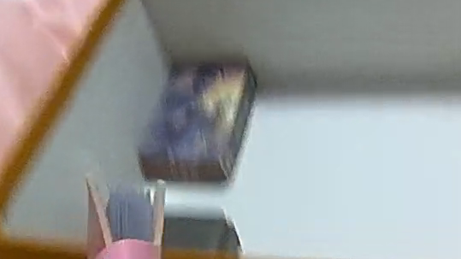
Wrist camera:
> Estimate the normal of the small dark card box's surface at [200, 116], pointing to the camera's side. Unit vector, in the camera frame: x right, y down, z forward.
[-0.26, -0.65, -0.71]
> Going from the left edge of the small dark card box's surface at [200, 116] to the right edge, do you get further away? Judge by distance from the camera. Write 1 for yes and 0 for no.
0
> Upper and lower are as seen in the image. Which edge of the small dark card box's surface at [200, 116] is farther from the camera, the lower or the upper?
the upper edge
